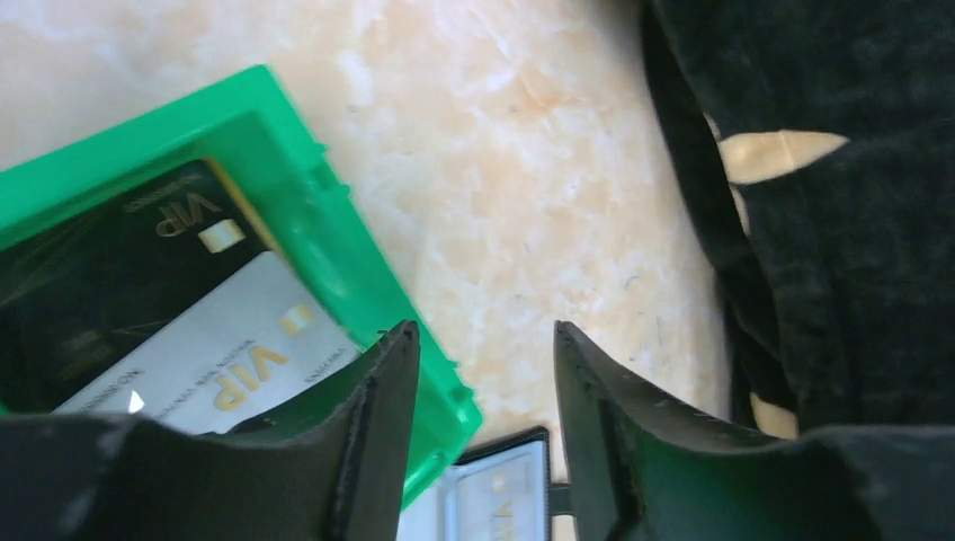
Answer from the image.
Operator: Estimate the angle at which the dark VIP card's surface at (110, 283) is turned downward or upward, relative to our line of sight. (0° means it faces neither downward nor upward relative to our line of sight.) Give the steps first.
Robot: Normal (right, down, forward): (0.56, -0.06, -0.83)
Result: 2° up.
